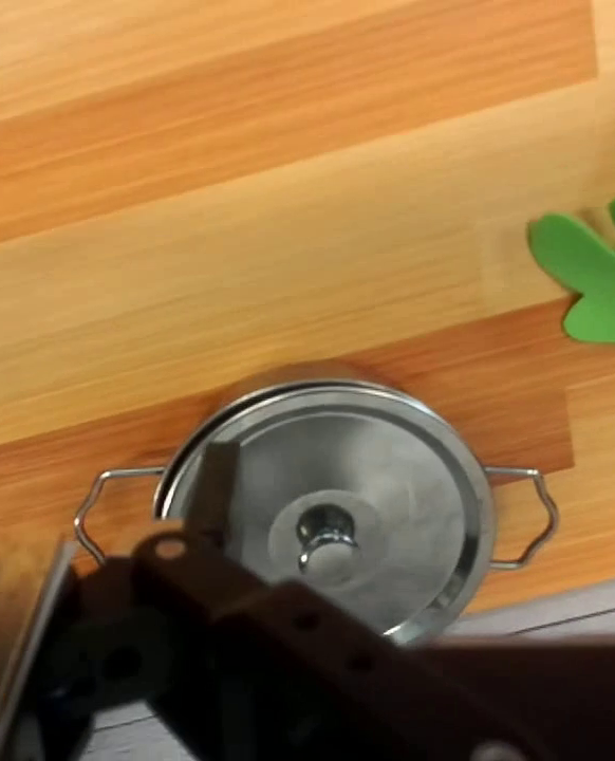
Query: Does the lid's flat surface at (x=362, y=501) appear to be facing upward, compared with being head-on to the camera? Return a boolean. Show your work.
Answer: Normal (right, down, forward): x=0.03, y=0.36, z=-0.93
Result: False
